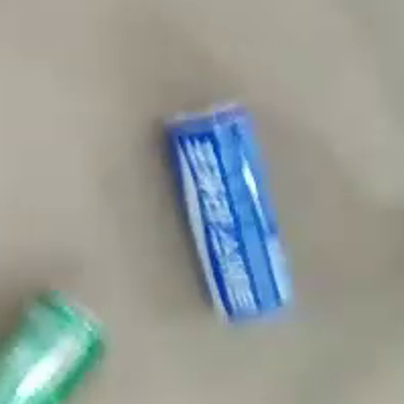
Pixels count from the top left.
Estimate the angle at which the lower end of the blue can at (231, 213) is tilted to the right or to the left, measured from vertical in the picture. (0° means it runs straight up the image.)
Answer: Right by 16°
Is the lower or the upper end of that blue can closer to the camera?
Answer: Upper
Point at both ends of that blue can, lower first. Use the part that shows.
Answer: (261, 318) and (202, 108)
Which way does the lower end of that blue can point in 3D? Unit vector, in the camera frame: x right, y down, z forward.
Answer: (0.28, 0.94, 0.19)
